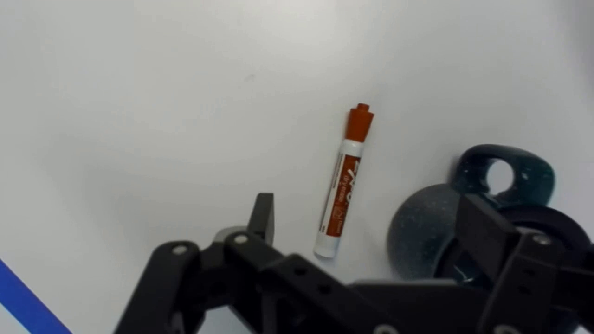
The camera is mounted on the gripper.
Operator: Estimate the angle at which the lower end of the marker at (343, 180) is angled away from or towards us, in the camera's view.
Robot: 8° away from us
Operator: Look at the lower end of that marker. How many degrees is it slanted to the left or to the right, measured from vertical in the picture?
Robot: 14° to the left
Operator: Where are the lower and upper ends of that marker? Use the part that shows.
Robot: (324, 256) and (363, 103)
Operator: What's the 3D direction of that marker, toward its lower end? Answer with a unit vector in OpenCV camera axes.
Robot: [-0.23, 0.97, 0.13]
